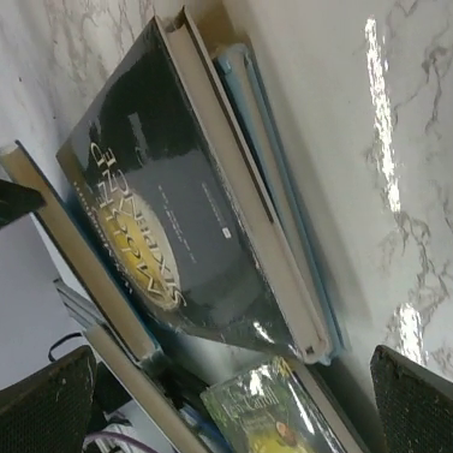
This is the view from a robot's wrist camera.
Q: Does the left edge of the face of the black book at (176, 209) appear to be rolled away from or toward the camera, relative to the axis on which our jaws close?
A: away from the camera
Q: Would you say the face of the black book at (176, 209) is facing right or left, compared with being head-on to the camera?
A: left
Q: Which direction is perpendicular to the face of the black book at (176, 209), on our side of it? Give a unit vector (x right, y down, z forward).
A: [-0.77, 0.41, -0.48]
